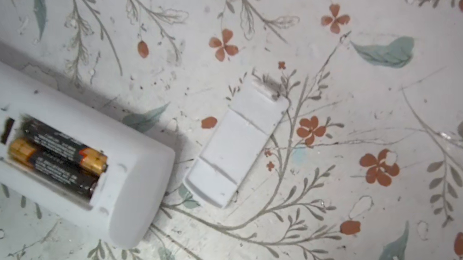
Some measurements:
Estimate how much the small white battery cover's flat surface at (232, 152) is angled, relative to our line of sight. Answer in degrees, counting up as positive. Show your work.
Normal (right, down, forward): [-0.30, -0.13, -0.95]
Result: 4
